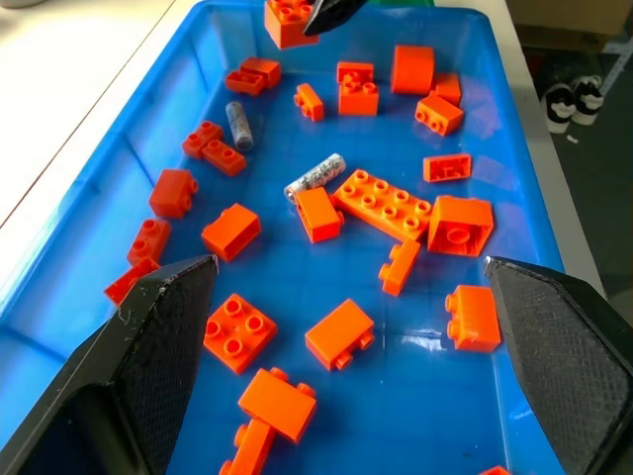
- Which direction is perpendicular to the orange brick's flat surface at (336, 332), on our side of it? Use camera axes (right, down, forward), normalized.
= (-0.02, -0.57, -0.82)
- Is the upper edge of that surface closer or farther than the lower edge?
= farther
